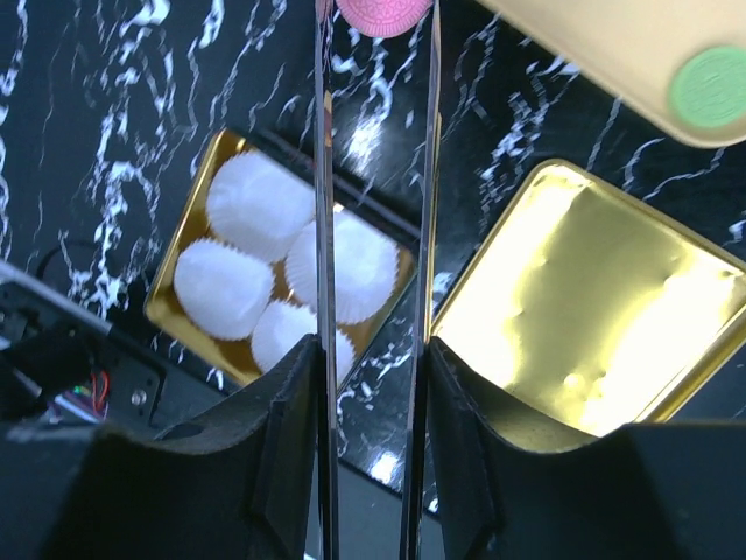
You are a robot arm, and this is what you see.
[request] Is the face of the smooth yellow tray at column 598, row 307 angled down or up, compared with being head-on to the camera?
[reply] down
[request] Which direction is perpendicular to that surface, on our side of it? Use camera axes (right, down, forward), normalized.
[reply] [-0.27, 0.26, -0.93]
